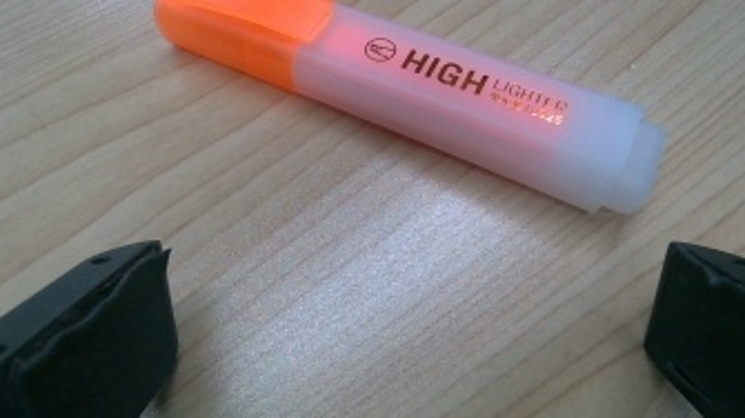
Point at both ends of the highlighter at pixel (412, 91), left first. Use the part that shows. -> (154, 4) and (658, 176)
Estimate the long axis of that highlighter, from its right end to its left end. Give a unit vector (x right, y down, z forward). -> x=-0.91, y=-0.35, z=0.22
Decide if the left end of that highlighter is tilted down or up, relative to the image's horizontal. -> Up.
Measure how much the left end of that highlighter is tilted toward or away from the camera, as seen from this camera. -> Away by 17°.
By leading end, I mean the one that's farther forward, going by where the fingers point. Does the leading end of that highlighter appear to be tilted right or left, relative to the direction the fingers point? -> Left.
